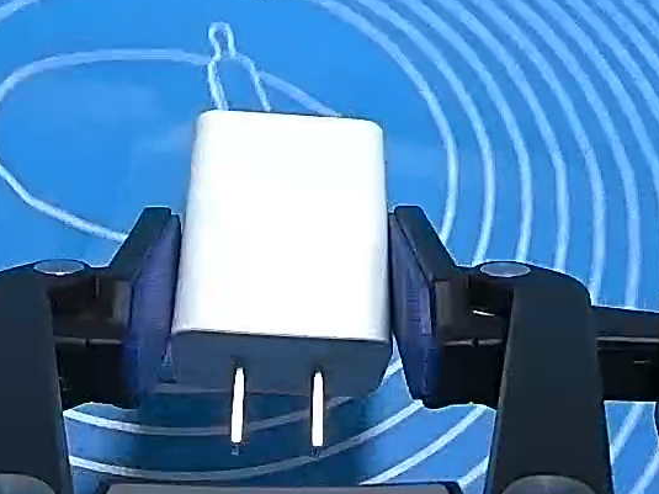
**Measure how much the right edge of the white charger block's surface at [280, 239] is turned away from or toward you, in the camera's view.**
3° away from me

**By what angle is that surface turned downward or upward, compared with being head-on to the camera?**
32° upward

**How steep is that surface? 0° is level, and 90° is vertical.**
4°

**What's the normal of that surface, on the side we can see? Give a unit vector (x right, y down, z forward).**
(0.09, -0.52, -0.85)

